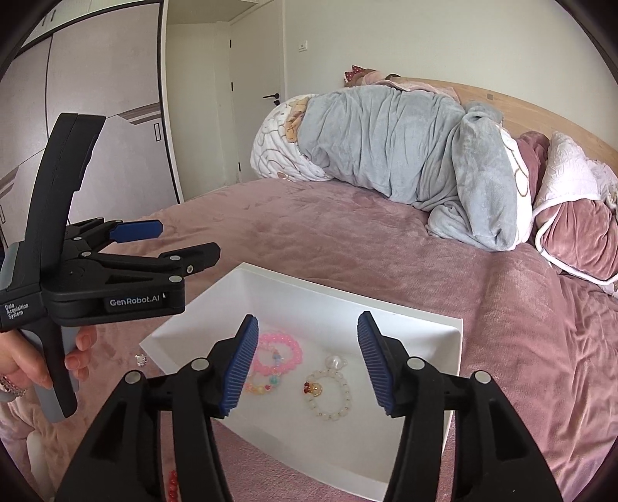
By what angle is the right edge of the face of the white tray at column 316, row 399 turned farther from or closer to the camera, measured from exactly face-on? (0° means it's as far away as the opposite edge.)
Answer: Closer by 4°.
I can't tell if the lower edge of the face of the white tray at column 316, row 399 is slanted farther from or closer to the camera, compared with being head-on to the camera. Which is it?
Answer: Closer.
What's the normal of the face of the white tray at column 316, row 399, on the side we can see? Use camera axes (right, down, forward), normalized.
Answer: (-0.08, -0.84, -0.54)
